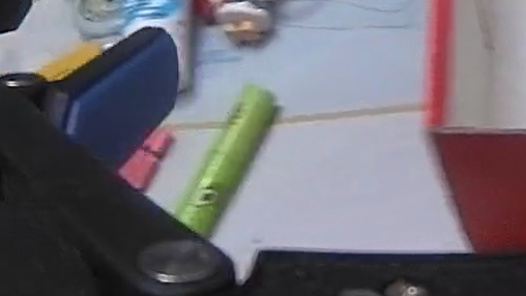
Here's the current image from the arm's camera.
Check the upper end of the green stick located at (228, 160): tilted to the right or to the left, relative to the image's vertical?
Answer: to the right
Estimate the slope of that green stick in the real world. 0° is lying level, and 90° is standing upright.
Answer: 0 degrees
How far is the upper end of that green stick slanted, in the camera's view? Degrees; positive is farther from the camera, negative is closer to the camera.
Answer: 16
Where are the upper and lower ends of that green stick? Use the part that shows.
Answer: (267, 90) and (190, 229)
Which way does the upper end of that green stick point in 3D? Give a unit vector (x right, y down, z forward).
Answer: x=0.45, y=-0.84, z=0.30
